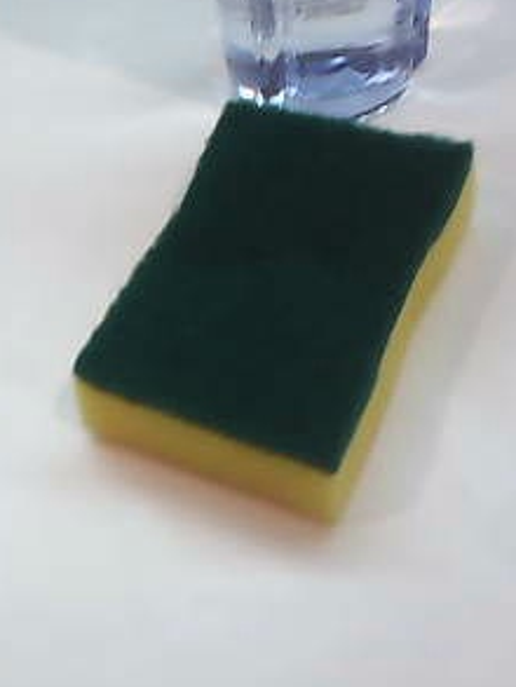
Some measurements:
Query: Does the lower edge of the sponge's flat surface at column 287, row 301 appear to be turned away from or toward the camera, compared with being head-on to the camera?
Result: toward
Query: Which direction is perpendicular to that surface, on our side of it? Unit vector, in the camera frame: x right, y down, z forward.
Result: [-0.06, -0.53, -0.84]
